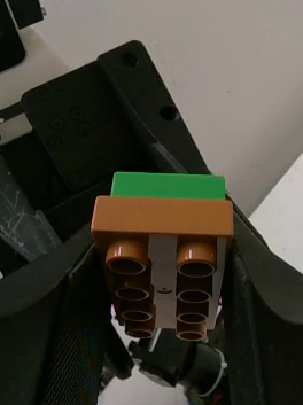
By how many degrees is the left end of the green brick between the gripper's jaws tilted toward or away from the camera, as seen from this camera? away from the camera by 1 degree
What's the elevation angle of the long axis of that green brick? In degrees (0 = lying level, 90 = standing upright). 54 degrees
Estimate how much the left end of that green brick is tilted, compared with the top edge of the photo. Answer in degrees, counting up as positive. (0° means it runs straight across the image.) 3
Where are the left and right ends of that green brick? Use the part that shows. (112, 183) and (224, 188)
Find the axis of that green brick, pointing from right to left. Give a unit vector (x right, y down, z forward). [-1.00, -0.05, 0.06]
